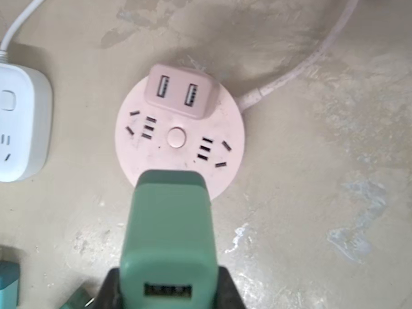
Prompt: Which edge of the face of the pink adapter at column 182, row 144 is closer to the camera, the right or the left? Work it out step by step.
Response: Normal (right, down, forward): x=-0.12, y=0.14, z=-0.98
Result: The right edge.

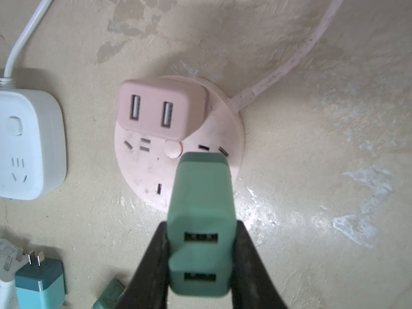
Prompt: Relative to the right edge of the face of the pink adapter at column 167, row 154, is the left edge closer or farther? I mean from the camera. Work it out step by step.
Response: Normal (right, down, forward): x=-0.23, y=0.31, z=-0.93
Result: Farther.

